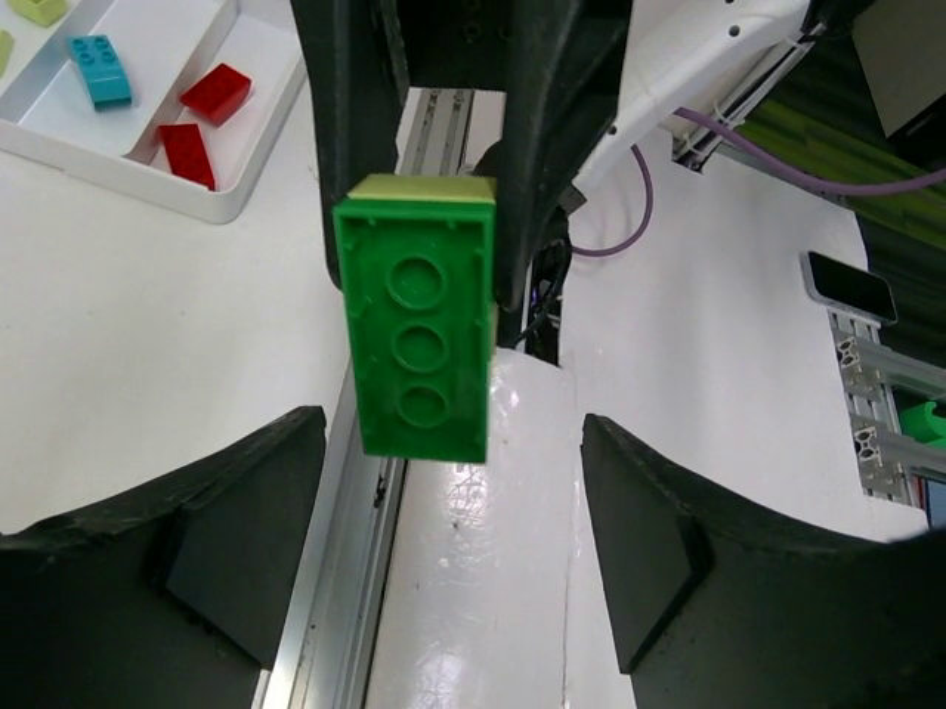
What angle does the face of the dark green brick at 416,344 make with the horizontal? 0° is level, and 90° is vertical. 60 degrees
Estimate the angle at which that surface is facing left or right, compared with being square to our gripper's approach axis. left by 4 degrees
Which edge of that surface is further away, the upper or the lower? the lower edge
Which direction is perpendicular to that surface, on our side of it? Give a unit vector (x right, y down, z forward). [-0.07, 0.49, -0.87]
